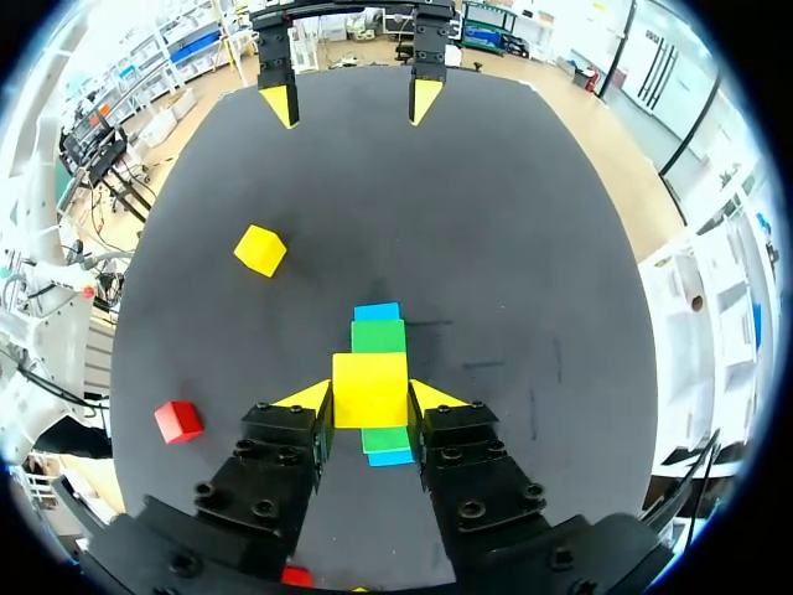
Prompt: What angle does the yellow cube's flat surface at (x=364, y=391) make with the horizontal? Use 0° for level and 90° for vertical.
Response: 3 degrees

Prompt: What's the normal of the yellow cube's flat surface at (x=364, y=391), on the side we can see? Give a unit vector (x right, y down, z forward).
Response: (-0.01, -0.35, -0.94)

